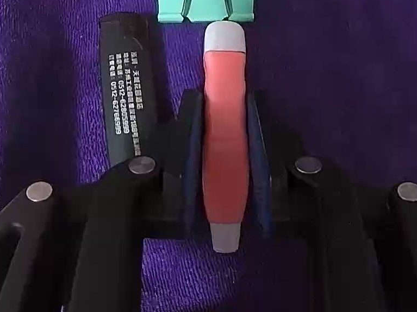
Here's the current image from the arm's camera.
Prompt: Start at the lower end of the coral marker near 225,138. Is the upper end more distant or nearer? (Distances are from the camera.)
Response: More distant

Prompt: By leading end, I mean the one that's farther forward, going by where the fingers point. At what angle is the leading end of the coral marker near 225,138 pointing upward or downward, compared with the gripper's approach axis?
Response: 46° up

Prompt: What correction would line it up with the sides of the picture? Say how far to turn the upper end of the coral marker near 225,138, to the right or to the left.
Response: 0°

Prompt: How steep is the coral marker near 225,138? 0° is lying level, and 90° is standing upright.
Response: 1°

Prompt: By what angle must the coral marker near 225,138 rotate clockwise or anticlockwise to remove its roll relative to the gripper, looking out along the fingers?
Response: 0°

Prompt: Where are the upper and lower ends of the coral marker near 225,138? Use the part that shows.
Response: 225,21 and 225,253

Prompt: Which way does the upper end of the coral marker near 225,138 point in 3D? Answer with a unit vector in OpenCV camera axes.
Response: (0.01, -1.00, 0.08)

